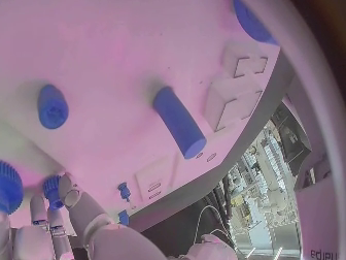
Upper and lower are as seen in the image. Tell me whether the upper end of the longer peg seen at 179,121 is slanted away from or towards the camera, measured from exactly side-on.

away

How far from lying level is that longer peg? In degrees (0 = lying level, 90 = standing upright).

89°

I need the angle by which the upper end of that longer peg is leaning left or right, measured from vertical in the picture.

left by 32°

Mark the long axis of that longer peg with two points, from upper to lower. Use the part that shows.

158,91 and 197,154

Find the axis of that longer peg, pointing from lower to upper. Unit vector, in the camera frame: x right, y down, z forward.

x=-0.53, y=-0.73, z=0.43

